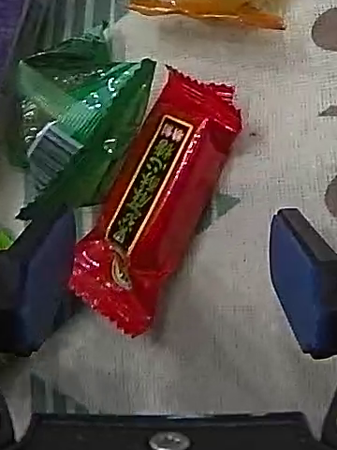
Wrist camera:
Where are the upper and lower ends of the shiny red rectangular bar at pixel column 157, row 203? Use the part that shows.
column 213, row 81 and column 101, row 324

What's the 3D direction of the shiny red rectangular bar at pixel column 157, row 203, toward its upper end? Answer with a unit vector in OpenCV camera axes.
[0.41, -0.90, -0.11]

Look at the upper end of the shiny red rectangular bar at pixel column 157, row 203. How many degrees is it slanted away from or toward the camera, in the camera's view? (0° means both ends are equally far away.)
toward by 5°

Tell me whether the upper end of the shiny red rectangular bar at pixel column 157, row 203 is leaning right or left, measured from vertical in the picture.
right

